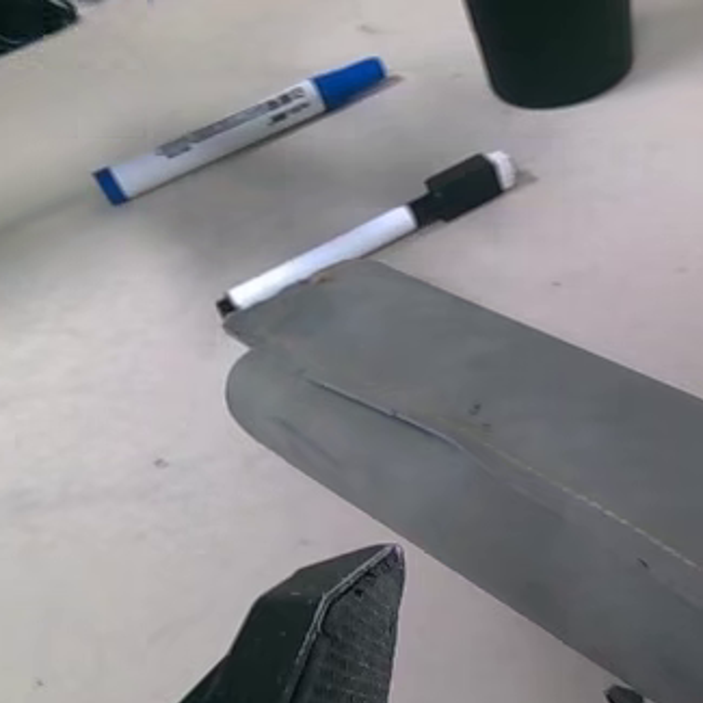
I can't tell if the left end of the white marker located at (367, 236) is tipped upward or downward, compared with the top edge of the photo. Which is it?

Down

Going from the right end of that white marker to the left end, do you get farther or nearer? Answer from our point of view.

Nearer

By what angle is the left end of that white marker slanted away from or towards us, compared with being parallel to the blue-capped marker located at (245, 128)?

Towards by 3 degrees

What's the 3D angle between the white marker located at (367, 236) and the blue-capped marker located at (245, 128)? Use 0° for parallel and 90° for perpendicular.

3 degrees

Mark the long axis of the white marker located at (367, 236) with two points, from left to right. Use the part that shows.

(218, 308) and (513, 166)

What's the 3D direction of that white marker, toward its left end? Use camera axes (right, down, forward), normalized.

x=-0.88, y=0.47, z=-0.09

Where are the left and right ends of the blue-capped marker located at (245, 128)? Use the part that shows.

(103, 191) and (383, 67)

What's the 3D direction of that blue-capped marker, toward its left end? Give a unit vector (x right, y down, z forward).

x=-0.89, y=0.46, z=-0.04

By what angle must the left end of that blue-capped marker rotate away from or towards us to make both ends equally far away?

Turn it away from us by 3 degrees

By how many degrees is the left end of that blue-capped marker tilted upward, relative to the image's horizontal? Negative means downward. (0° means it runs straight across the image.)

-24

